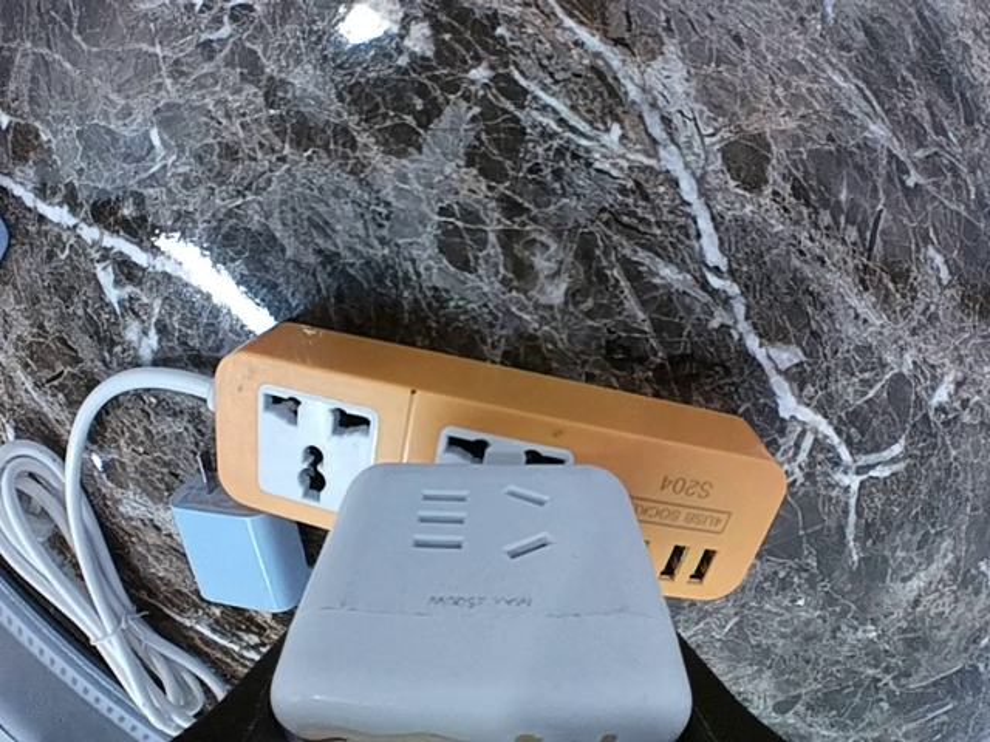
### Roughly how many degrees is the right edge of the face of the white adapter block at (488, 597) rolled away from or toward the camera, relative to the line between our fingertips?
away by 2°

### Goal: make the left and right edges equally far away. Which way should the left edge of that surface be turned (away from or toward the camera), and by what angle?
turn it away from the camera by 3°

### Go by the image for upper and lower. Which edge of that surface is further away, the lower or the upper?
upper

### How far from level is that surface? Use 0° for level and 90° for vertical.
85°

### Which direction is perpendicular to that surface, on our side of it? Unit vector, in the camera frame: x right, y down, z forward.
[0.04, -0.91, -0.42]

